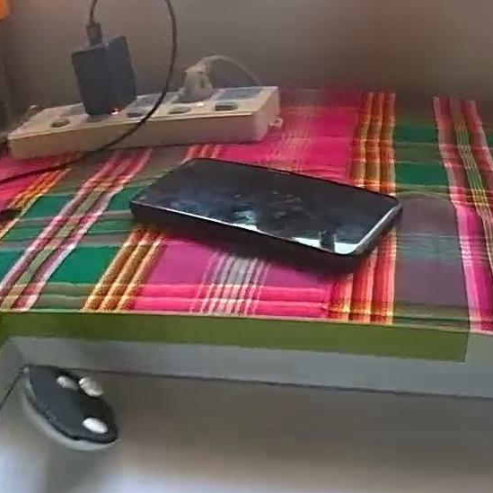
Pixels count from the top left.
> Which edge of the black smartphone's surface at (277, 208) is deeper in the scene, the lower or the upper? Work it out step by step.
Normal (right, down, forward): [-0.11, -0.83, -0.55]
Result: upper
